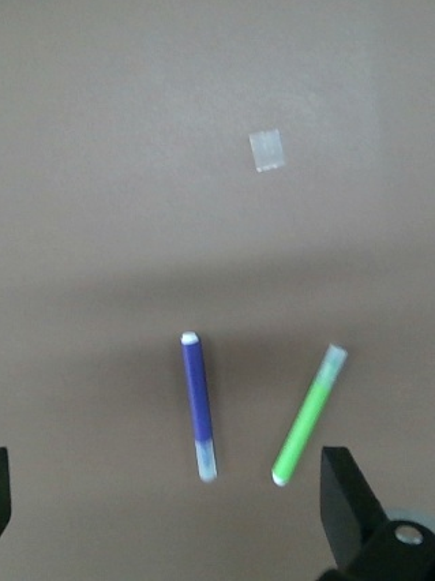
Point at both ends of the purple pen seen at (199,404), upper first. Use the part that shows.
(190,331) and (208,482)
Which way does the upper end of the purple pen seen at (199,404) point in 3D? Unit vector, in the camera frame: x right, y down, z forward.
x=-0.11, y=-0.97, z=-0.21
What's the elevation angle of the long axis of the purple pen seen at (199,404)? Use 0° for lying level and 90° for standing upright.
1 degree
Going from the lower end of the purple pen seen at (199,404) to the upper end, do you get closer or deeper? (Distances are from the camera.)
closer
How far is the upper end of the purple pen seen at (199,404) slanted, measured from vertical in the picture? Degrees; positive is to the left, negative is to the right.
7
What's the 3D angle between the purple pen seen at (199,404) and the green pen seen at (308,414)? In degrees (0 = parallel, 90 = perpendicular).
28 degrees
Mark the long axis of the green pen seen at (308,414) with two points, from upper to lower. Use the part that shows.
(339,347) and (276,483)
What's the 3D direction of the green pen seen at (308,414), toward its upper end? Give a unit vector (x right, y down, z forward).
x=0.38, y=-0.91, z=-0.19
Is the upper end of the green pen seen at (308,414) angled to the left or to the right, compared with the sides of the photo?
right
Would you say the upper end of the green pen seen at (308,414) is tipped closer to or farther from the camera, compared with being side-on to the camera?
closer
